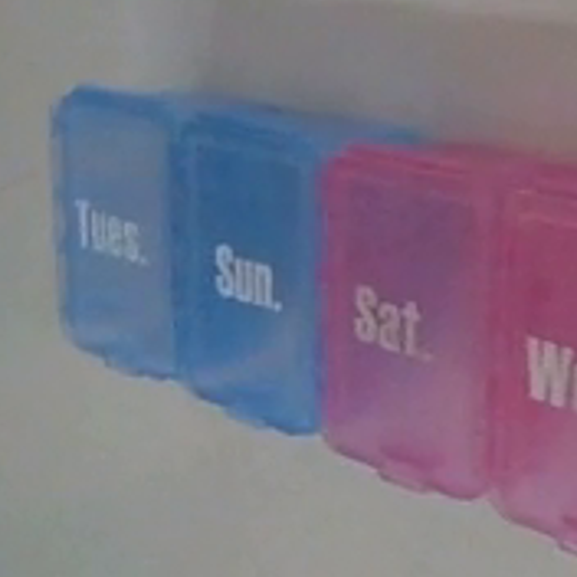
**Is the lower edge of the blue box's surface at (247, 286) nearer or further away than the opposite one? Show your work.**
Normal (right, down, forward): (-0.76, 0.17, -0.62)
Result: further away

